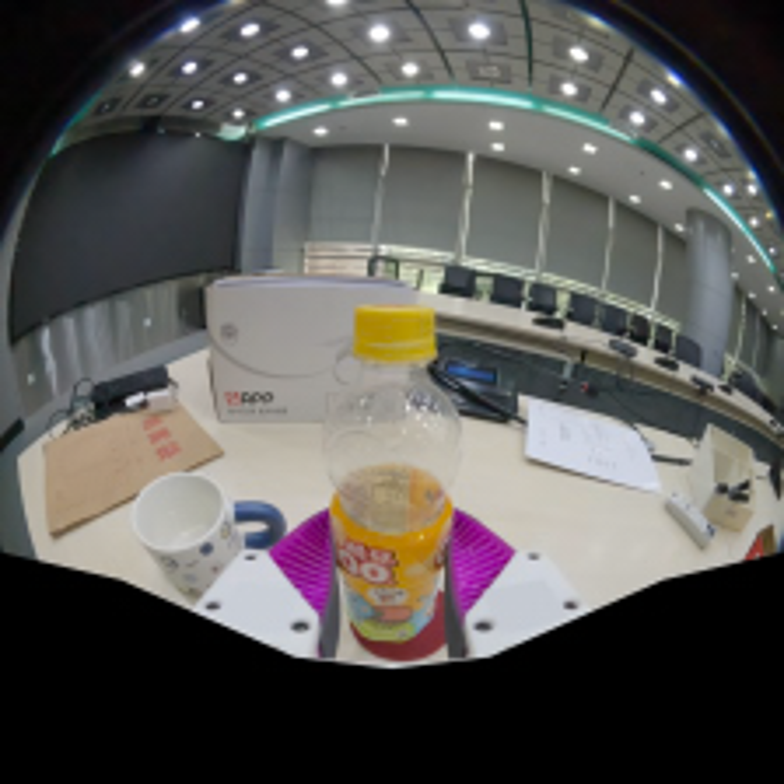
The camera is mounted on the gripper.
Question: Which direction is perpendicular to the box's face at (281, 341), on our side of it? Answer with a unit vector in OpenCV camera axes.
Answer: x=0.22, y=0.45, z=-0.86

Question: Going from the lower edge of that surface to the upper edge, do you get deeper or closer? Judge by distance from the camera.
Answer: closer

